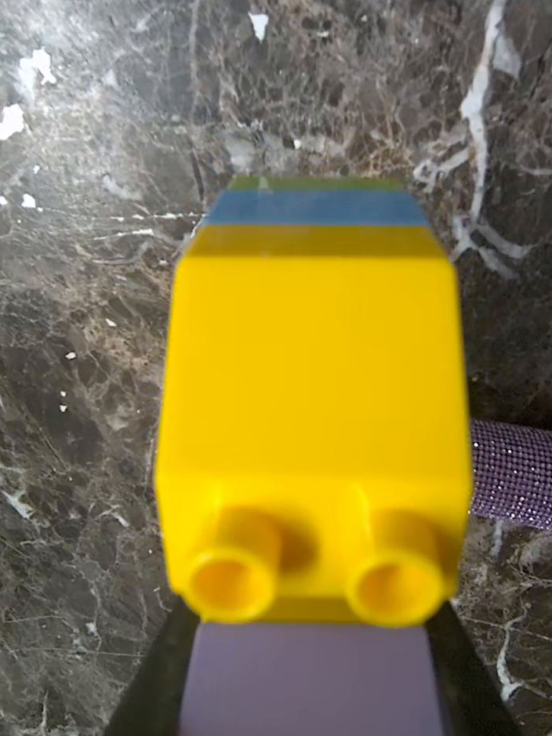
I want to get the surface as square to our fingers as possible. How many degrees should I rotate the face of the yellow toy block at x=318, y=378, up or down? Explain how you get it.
Normal (right, down, forward): [-0.04, -0.21, -0.98]
Fingers: [0.05, -0.55, 0.83]
Result: turn it down by 45°
